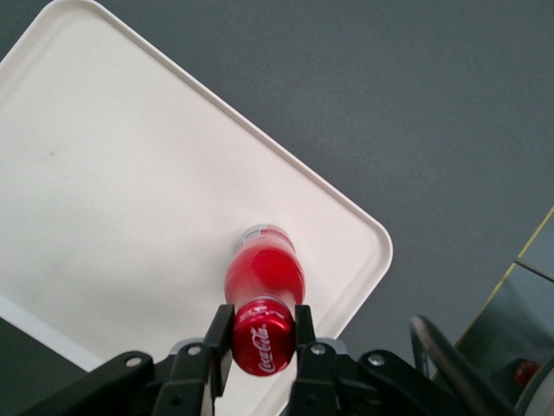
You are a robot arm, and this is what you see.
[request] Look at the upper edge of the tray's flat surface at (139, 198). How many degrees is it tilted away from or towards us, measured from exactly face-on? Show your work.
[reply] Normal (right, down, forward): x=0.11, y=0.05, z=-0.99
Result: 1 deg towards
